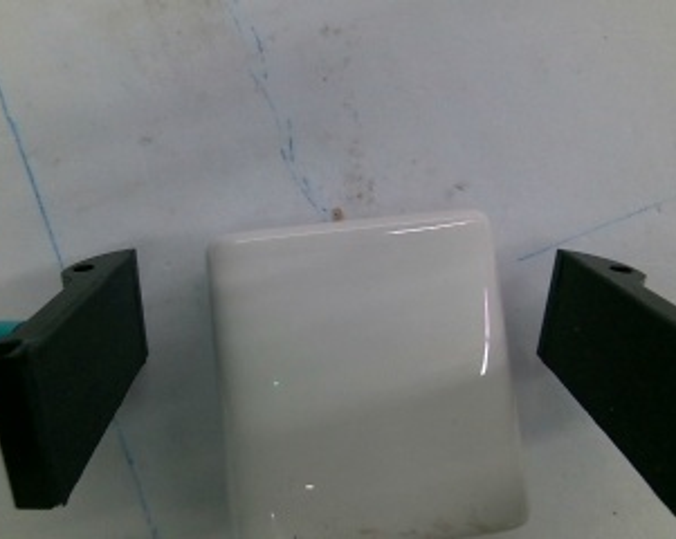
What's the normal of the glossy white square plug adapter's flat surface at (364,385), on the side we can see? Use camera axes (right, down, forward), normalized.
[0.09, -0.11, -0.99]
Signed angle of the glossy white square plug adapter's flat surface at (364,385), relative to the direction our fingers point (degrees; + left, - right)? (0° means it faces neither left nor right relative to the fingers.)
-1
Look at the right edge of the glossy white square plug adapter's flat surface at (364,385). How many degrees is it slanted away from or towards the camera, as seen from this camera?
8 degrees away
